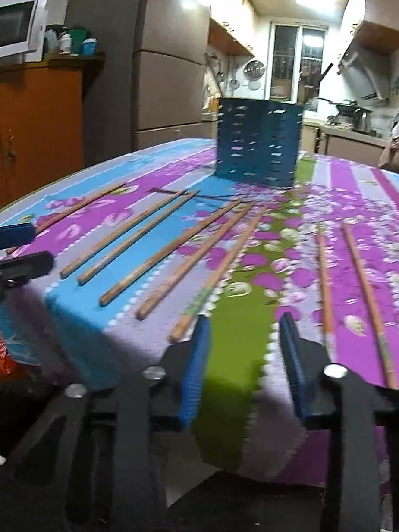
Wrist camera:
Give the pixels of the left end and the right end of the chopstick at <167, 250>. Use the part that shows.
<99, 304> and <239, 199>
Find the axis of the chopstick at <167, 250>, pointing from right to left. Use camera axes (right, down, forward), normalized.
[-0.54, 0.50, -0.67]
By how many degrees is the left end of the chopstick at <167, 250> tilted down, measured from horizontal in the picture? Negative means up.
37
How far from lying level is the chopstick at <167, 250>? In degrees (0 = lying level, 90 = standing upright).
1 degree
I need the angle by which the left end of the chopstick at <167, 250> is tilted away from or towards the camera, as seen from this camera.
45 degrees towards the camera
